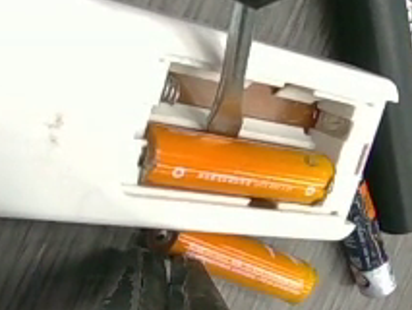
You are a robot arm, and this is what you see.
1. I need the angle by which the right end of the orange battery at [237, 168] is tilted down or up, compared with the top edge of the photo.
10 degrees down
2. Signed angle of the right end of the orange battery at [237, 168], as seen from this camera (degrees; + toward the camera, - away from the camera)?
-40
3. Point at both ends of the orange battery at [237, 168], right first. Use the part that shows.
[332, 184] and [143, 152]
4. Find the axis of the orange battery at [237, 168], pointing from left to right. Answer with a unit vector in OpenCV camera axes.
(0.78, 0.14, 0.60)
